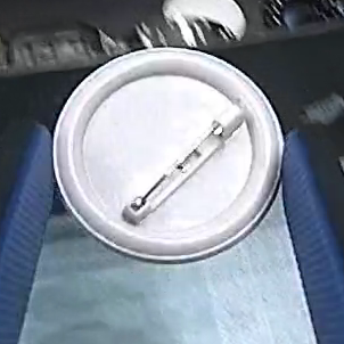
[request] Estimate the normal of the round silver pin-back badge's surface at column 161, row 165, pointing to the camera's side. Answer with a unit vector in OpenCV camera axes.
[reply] x=0.09, y=-0.36, z=-0.93
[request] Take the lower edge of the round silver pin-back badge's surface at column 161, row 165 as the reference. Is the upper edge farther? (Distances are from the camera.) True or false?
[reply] true
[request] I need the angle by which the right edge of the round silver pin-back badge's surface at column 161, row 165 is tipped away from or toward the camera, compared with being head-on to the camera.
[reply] away from the camera by 5 degrees
